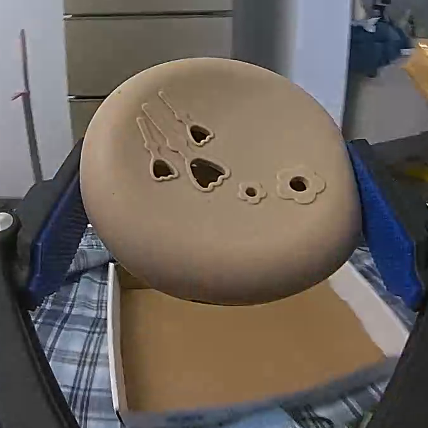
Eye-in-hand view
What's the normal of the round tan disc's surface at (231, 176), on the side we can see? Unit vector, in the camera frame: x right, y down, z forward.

x=0.10, y=-0.37, z=-0.92

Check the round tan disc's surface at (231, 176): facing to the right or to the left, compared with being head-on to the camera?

right

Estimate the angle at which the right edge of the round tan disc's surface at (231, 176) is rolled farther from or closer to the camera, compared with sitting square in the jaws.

farther by 6 degrees

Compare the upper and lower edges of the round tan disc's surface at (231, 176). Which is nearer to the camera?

lower

